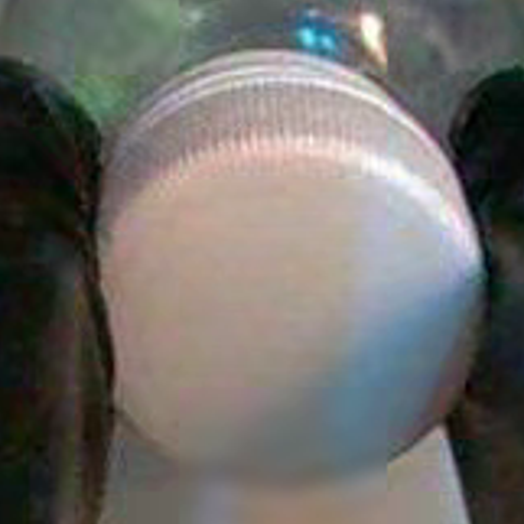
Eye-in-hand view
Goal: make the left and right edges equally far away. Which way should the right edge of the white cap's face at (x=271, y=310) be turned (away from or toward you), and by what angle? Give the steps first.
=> Normal (right, down, forward): [-0.02, 0.32, -0.95]
Result: Turn it away from me by 1°.
